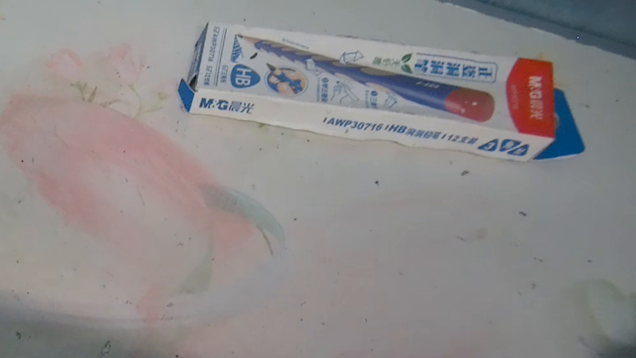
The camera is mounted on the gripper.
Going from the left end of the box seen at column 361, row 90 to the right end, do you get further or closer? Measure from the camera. Further.
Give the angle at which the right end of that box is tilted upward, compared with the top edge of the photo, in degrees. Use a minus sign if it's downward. -9
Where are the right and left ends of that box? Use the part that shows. column 599, row 127 and column 186, row 63
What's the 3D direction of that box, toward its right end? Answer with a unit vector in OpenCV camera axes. x=0.92, y=0.28, z=0.29
